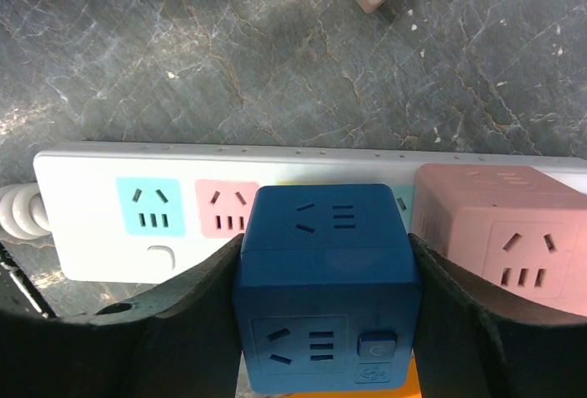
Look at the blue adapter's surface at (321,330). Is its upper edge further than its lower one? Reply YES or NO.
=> NO
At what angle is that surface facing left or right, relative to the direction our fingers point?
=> right by 2 deg
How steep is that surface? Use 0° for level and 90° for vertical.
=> 12 deg
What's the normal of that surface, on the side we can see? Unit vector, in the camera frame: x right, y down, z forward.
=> x=-0.06, y=0.52, z=-0.85
